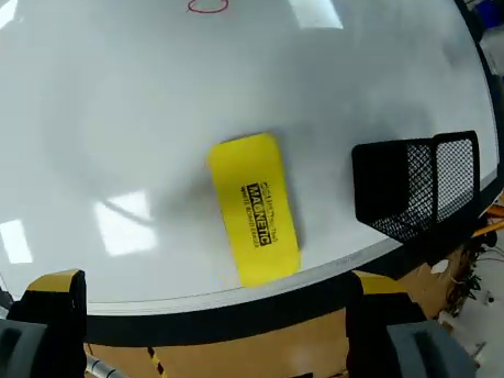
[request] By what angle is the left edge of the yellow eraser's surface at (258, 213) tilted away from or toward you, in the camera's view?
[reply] 8 degrees toward
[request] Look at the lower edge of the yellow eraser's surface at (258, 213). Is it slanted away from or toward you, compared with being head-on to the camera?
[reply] away
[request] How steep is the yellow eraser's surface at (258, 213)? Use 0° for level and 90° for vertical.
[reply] 3 degrees
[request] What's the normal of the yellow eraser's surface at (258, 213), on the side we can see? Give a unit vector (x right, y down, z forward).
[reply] x=0.11, y=0.14, z=-0.98
